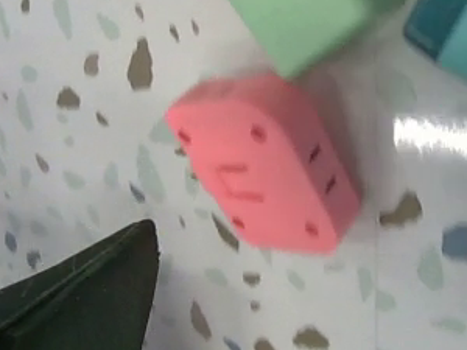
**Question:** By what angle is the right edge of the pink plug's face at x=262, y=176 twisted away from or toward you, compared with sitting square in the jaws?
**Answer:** toward me by 28 deg

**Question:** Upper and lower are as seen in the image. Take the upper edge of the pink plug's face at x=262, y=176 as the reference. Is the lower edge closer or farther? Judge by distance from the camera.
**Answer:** farther

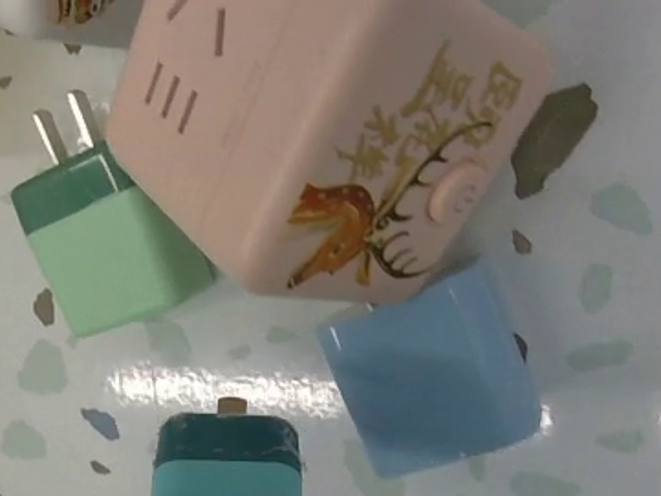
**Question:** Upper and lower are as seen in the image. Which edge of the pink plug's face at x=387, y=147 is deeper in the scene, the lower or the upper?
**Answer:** the lower edge

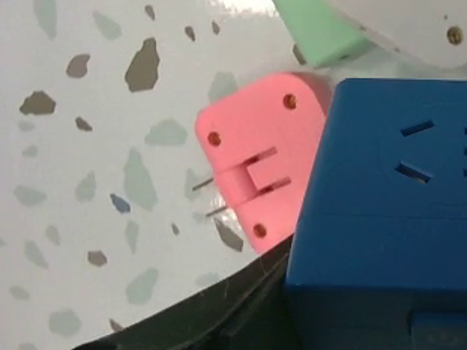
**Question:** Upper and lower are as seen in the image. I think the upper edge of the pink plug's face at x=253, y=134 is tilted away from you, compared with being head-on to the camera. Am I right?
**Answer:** nope

